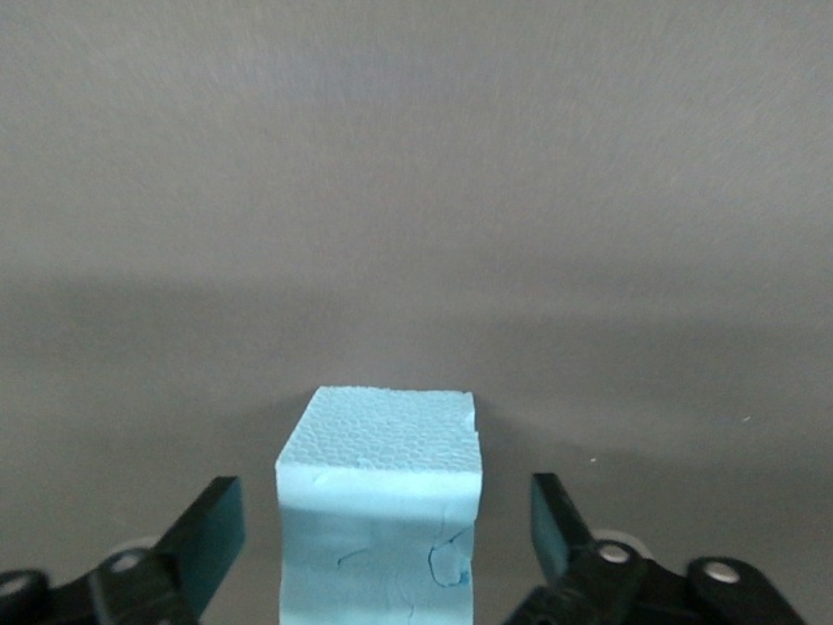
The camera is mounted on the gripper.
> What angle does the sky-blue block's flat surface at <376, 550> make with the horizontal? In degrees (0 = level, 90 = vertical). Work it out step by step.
Normal (right, down, forward): [-0.06, 0.18, -0.98]
Up: [-0.04, 0.21, -0.98]
Result: 2°
